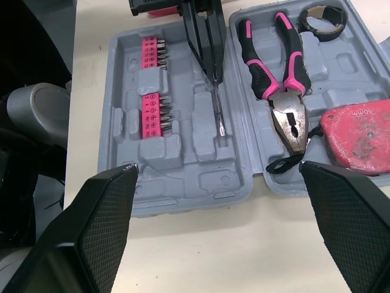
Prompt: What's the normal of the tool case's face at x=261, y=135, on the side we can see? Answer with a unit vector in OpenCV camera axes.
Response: [-0.14, -0.49, -0.86]

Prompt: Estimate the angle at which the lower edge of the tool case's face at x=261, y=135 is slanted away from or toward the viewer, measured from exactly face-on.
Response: 32 degrees toward the viewer

